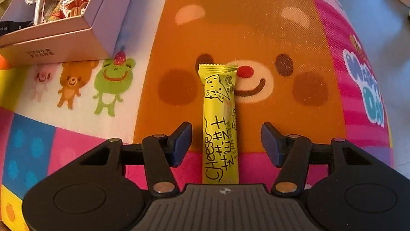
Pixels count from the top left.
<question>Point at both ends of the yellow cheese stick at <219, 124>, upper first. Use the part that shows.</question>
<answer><219, 64> and <220, 184></answer>
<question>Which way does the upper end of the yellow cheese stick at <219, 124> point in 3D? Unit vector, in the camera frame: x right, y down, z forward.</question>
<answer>[0.01, -0.97, 0.24]</answer>
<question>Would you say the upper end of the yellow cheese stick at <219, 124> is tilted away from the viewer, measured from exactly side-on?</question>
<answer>yes</answer>
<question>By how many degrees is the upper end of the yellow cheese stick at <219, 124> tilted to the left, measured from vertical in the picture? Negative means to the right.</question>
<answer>1</answer>
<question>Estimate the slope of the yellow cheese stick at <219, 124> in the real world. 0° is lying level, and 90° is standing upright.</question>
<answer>3°</answer>
